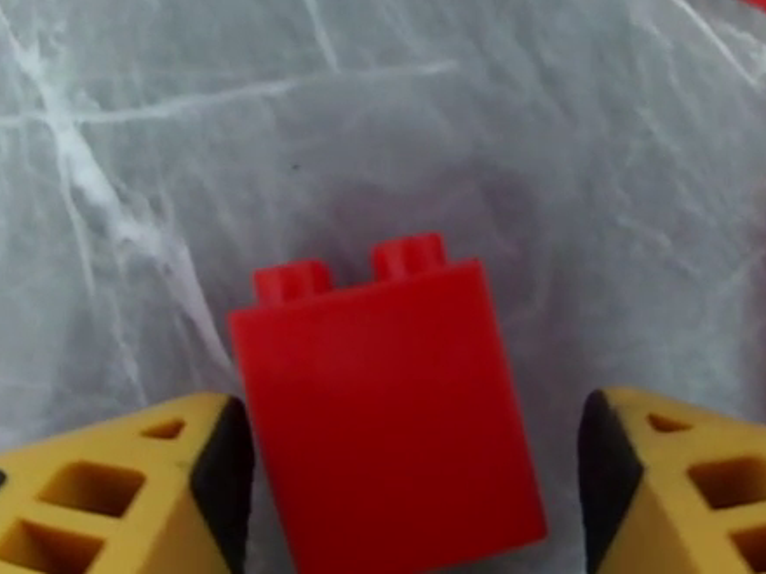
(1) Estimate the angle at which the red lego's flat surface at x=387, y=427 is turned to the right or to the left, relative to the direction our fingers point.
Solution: right by 4°
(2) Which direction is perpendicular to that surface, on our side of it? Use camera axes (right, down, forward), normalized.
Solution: (0.00, 0.00, -1.00)
